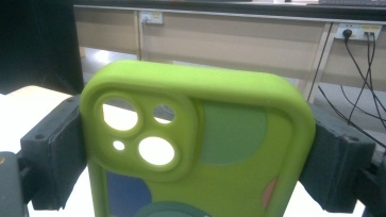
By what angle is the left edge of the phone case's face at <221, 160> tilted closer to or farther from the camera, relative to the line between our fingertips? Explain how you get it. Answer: Normal (right, down, forward): (-0.02, 0.40, -0.92)
Line between the fingertips: (0.99, 0.00, 0.15)
Result: farther by 9 degrees
